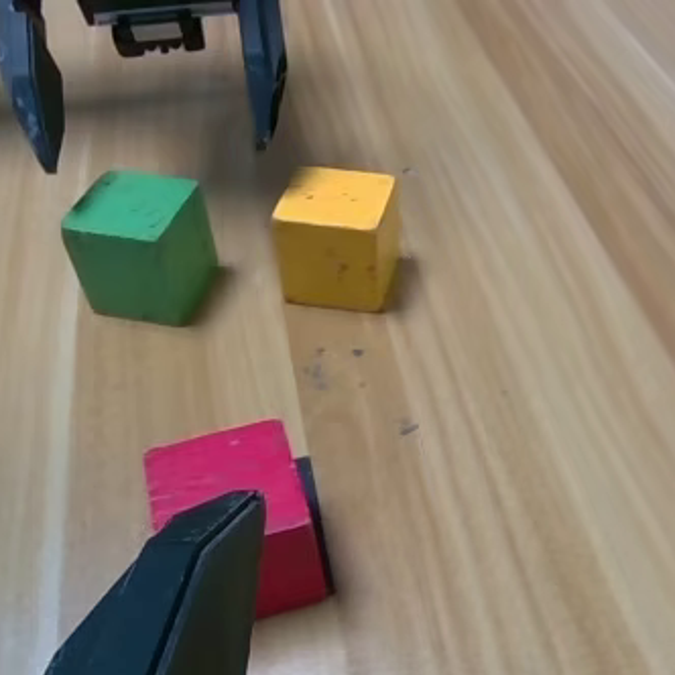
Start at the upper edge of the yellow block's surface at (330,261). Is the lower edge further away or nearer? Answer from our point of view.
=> Further away
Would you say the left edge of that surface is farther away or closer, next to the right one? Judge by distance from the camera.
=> Farther away
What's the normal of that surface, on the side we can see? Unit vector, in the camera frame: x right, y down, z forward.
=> [-0.25, 0.63, -0.74]
